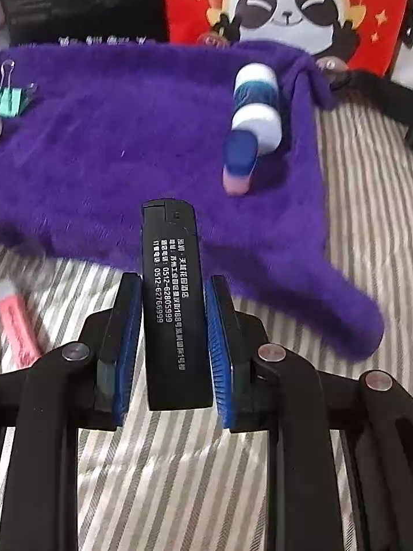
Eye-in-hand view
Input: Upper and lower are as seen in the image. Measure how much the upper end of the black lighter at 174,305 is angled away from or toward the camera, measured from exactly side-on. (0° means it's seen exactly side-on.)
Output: Away by 16°
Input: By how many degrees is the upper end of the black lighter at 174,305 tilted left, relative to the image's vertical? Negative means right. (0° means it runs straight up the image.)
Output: 3
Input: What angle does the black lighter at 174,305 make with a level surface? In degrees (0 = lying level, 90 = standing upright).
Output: 8°
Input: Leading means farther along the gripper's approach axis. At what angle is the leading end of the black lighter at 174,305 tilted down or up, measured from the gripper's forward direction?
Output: Up by 43°
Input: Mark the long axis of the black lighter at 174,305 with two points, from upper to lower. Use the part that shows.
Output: 168,199 and 181,410
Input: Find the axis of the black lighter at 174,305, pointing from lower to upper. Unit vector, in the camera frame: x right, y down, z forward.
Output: (-0.10, -0.94, 0.33)
